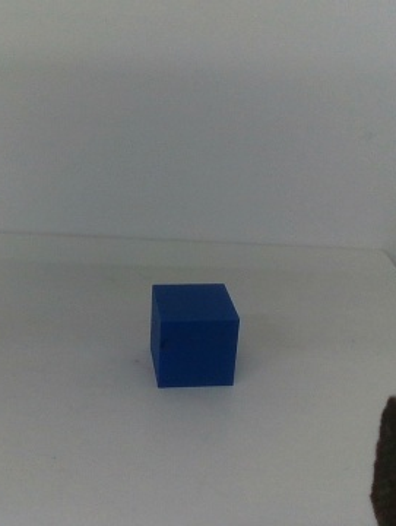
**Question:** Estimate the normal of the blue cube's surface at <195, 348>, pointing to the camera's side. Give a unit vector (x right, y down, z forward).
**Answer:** [0.16, 0.47, -0.87]

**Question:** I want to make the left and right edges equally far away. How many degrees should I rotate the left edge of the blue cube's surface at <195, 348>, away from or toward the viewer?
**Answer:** Turn it 11 deg away from the viewer

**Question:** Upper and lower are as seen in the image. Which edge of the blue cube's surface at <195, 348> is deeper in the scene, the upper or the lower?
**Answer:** Lower

